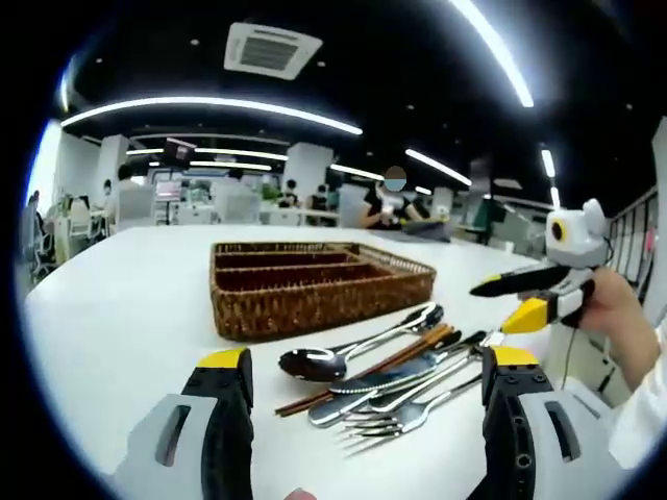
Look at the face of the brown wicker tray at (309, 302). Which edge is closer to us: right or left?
left

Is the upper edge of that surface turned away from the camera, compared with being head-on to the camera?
no

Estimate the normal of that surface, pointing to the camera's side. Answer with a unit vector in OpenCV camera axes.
(0.50, 0.15, -0.85)

